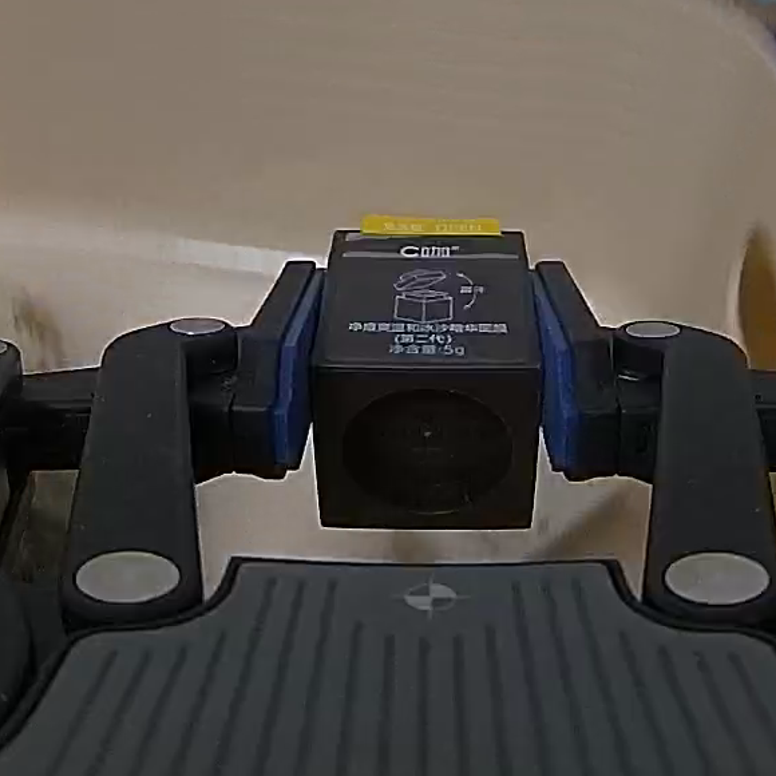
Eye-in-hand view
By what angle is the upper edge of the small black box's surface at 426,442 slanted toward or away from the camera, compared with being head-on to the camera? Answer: 39° toward
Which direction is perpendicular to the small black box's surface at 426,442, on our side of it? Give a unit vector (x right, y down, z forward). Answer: (-0.02, 0.59, -0.81)
